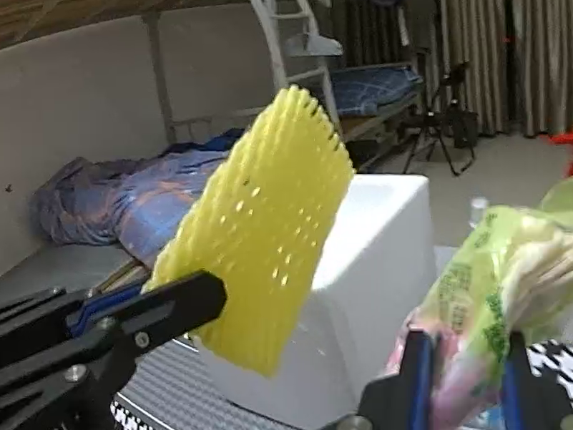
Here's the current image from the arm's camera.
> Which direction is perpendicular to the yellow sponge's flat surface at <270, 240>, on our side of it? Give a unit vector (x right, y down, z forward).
(0.64, 0.05, -0.77)
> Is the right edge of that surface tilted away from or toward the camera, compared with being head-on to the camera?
away from the camera
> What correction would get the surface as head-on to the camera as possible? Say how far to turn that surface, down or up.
turn it 6° up
